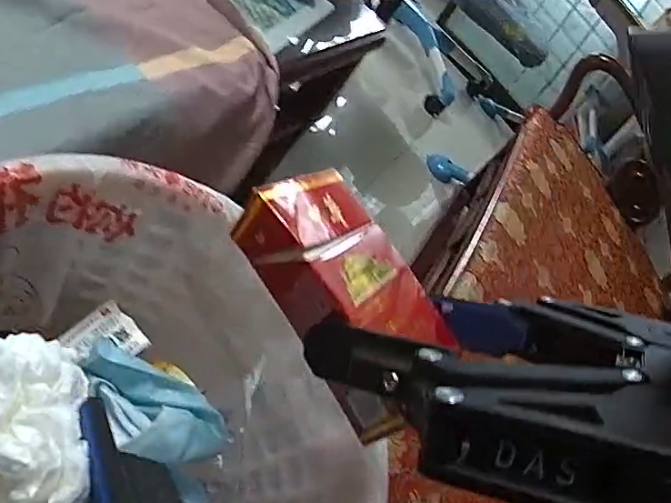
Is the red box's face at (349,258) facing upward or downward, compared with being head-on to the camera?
up
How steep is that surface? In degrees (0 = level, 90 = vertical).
4°
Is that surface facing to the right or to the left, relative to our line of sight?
right
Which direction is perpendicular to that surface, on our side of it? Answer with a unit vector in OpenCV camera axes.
x=0.65, y=-0.52, z=-0.56
